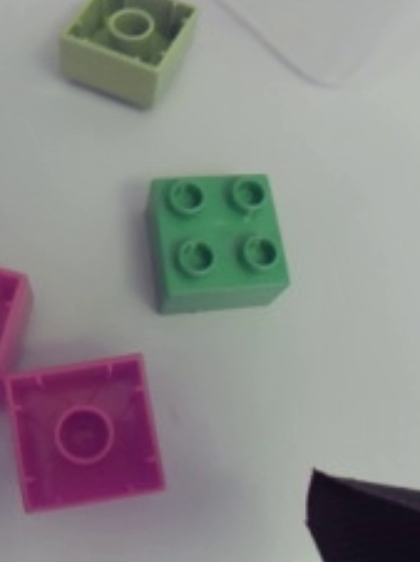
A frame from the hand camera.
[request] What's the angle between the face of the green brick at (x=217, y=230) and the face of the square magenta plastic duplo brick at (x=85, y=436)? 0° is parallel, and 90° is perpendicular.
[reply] 3 degrees
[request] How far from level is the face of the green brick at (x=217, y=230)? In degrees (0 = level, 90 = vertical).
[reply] 2 degrees
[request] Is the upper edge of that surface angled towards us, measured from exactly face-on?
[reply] no
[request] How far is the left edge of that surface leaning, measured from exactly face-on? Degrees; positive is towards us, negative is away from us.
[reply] 12
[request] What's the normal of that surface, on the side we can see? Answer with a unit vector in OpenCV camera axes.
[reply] (0.18, -0.33, -0.93)
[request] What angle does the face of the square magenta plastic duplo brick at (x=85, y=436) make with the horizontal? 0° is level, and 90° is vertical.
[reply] 1 degree
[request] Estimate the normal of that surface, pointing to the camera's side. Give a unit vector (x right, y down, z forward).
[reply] (0.21, -0.30, -0.93)
